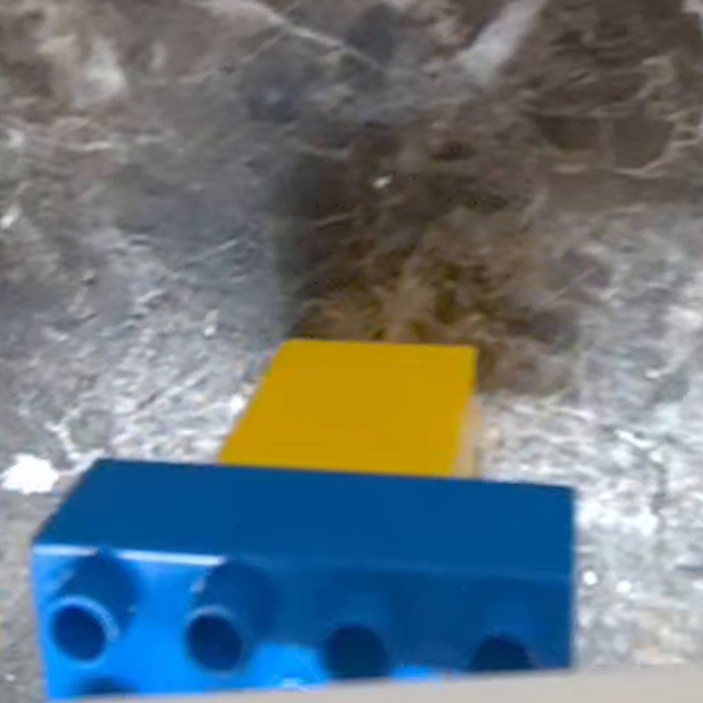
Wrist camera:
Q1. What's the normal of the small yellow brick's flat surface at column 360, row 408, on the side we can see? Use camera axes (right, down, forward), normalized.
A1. x=0.00, y=-0.90, z=-0.44

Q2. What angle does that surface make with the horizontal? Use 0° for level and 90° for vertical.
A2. 88 deg

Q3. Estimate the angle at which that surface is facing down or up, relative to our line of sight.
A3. up by 61 deg

